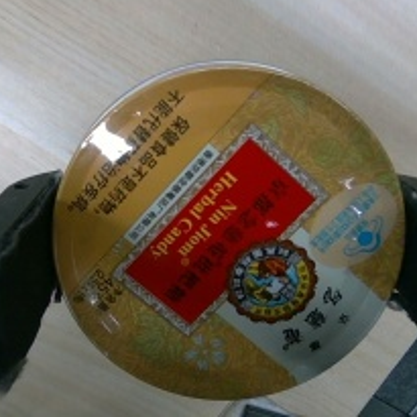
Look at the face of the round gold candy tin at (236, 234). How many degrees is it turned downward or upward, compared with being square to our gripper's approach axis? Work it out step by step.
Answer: Normal (right, down, forward): x=0.04, y=0.22, z=-0.97
Fingers: x=-0.06, y=-0.38, z=0.92
Result: up by 10°
